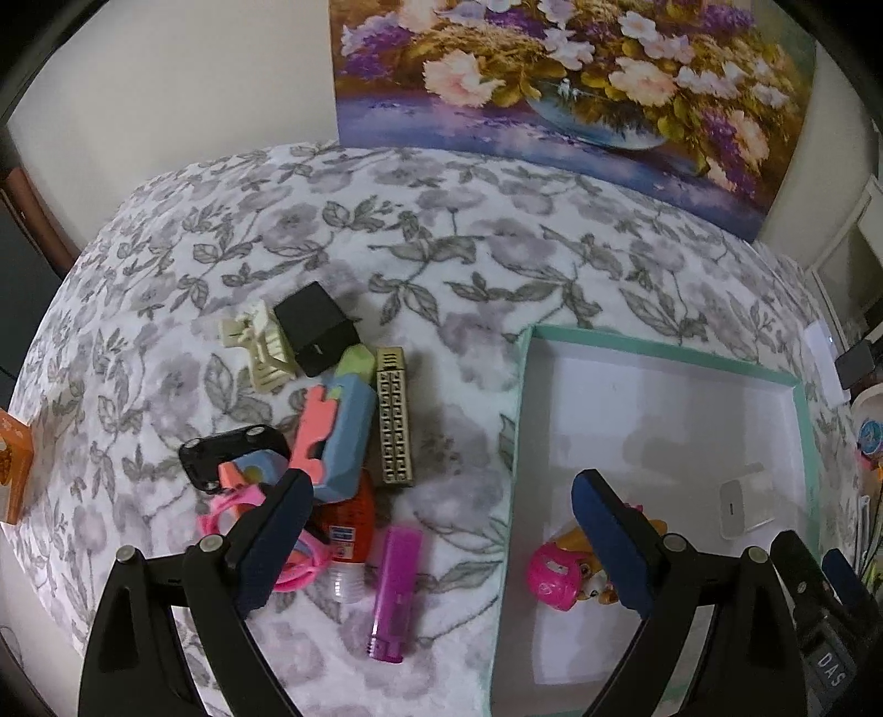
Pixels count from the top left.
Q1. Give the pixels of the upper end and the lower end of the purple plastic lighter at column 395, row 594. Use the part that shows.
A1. column 405, row 525 and column 385, row 662

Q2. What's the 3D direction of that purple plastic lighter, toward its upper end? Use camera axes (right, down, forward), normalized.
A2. [0.13, -0.86, 0.49]

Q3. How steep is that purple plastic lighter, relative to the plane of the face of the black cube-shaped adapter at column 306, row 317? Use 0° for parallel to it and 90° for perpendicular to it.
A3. 2°.

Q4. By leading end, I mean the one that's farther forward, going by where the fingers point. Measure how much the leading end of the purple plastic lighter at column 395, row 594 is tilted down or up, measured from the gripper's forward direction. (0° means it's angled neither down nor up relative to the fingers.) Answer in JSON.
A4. {"direction": "up", "degrees": 49}

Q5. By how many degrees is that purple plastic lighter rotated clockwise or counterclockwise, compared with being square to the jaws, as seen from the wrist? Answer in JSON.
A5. {"direction": "clockwise", "degrees": 10}

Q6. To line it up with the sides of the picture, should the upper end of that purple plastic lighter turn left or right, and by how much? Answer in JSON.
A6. {"turn": "left", "degrees": 8}

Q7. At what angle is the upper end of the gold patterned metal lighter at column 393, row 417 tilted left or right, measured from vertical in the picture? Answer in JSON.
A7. {"direction": "left", "degrees": 5}

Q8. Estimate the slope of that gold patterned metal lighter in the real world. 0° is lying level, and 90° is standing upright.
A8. 1°.

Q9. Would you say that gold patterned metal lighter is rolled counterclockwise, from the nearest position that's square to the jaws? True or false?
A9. True.

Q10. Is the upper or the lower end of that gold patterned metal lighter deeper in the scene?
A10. The upper end.

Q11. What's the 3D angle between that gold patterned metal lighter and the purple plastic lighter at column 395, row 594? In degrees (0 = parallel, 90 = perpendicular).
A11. 15°.

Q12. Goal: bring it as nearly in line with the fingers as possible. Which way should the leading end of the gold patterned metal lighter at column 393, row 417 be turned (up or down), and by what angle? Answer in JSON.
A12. {"turn": "down", "degrees": 49}

